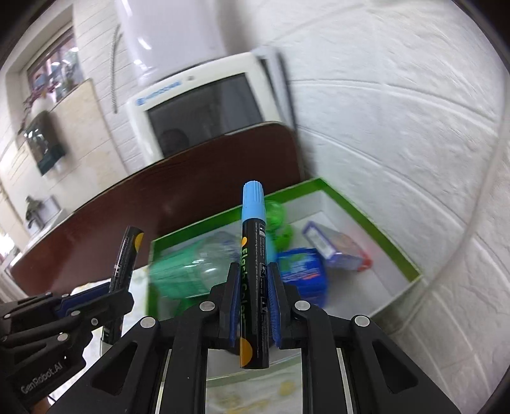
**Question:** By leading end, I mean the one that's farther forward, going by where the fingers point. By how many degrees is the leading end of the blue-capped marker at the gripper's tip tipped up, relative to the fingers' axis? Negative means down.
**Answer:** 38

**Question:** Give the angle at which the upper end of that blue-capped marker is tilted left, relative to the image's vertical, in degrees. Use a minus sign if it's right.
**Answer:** 0

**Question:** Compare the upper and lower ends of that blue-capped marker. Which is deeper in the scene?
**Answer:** upper

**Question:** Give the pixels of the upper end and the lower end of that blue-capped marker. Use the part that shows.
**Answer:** 255,181 and 254,369

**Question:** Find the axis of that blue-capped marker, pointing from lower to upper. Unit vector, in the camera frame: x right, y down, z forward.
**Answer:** (0.00, -0.77, 0.64)

